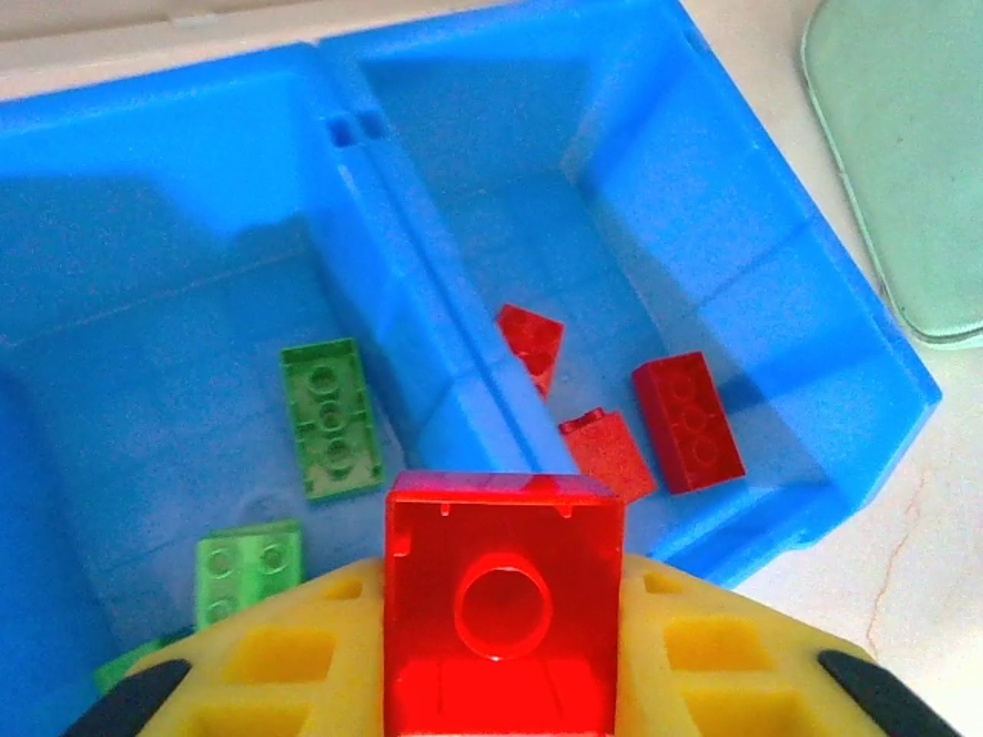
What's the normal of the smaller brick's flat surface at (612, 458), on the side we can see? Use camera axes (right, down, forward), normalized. x=0.24, y=-0.31, z=-0.92
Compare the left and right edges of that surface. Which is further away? the right edge
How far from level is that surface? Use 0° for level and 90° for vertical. 1°
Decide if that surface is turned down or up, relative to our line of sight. up
